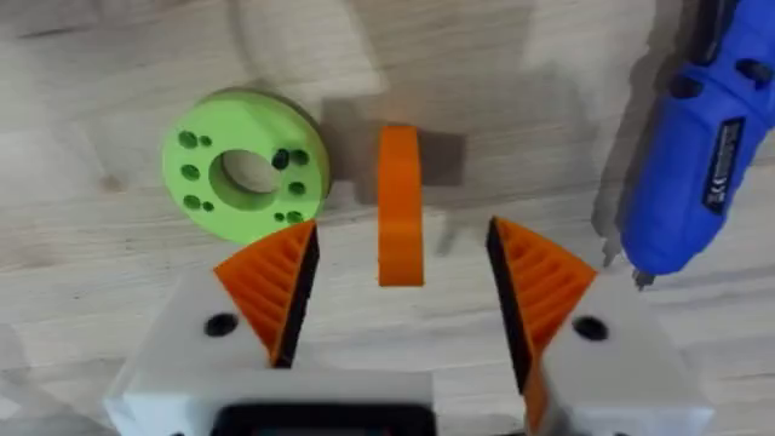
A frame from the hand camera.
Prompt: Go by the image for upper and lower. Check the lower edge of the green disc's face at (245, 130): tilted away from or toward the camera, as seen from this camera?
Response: Away.

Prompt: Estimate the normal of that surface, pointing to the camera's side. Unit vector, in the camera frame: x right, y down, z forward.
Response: [-0.02, 0.53, -0.85]

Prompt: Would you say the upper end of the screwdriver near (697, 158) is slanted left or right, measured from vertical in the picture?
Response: Right.

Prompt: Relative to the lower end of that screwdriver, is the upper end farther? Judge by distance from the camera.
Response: No.

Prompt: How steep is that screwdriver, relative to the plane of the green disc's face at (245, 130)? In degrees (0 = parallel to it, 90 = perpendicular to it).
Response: 3°.

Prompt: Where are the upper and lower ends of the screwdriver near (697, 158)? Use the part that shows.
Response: (758, 0) and (647, 291)

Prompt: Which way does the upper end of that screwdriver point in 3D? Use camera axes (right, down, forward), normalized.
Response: [0.02, -0.87, -0.48]

